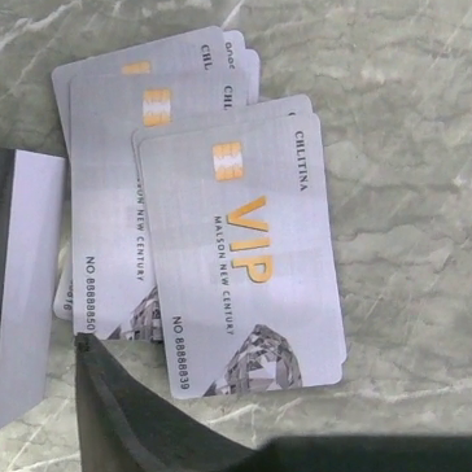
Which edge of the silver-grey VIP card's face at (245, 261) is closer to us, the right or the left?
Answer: Left
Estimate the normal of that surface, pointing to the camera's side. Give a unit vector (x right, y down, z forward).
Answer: x=0.20, y=0.08, z=-0.98
